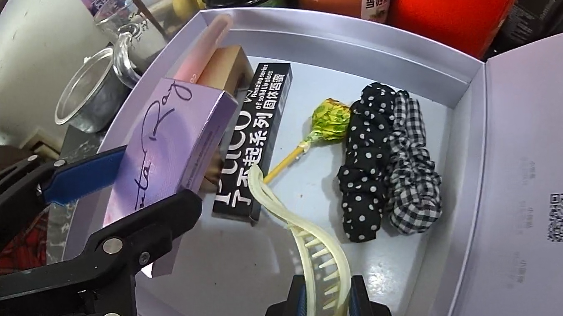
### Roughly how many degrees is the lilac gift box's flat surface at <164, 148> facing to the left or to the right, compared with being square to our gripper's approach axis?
To the left by 8 degrees.

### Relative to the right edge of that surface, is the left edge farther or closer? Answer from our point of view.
Farther.

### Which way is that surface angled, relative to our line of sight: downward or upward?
Upward.

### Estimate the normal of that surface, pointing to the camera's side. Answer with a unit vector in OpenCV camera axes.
(-0.30, -0.25, -0.92)

